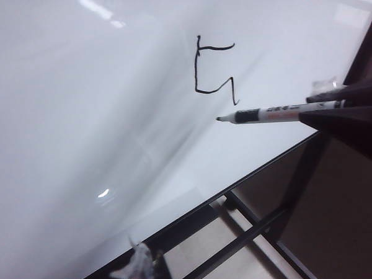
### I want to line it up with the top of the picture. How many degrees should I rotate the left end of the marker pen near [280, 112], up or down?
Turn it 8 degrees up.

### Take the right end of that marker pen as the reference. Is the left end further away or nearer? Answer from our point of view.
Further away.

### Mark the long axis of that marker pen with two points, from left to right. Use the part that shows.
[216, 121] and [354, 102]

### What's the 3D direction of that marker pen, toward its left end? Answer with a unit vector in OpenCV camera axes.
(-0.69, 0.05, 0.72)

